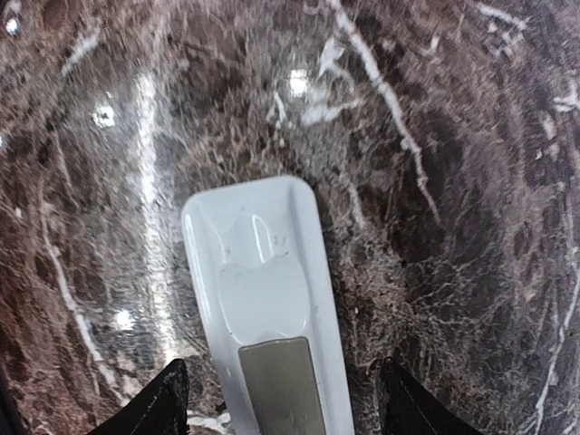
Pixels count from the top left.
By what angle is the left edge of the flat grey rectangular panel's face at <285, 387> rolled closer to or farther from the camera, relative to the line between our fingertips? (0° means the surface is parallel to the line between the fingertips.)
2° closer to the camera
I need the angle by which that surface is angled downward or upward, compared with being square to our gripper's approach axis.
27° upward
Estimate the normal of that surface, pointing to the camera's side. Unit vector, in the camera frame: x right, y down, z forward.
(0.06, -0.03, -1.00)
